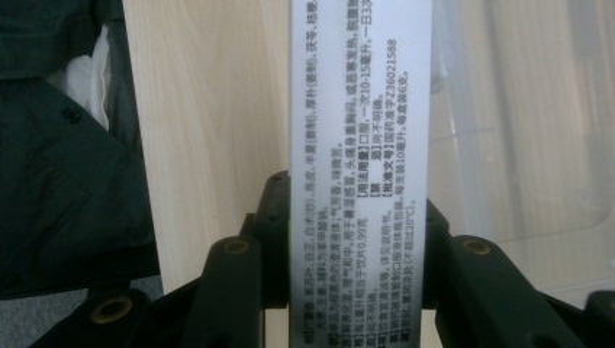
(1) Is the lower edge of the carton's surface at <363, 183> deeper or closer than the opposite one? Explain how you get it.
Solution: Normal (right, down, forward): (0.05, 0.11, -0.99)
Result: Deeper.
